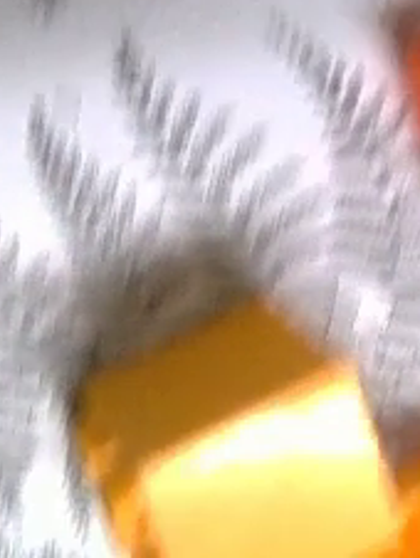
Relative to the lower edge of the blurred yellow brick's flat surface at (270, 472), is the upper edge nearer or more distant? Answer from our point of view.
nearer
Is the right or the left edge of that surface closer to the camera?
left
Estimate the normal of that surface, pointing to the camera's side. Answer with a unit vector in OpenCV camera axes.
[0.33, 0.32, -0.89]
